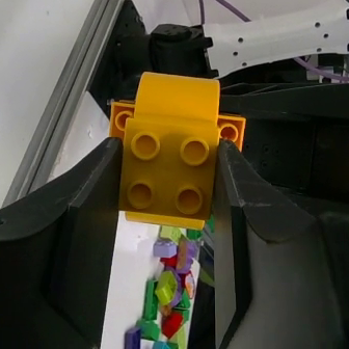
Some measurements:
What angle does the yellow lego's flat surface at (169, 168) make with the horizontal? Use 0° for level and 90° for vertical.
72 degrees
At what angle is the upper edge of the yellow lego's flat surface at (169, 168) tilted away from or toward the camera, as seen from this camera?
7 degrees toward the camera
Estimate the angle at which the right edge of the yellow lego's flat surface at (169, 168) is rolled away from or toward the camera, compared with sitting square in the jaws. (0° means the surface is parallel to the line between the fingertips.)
2 degrees toward the camera
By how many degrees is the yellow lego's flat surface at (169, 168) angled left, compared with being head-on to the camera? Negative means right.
4
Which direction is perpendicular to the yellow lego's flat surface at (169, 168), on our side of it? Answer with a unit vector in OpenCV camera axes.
[-0.06, 0.14, -0.99]
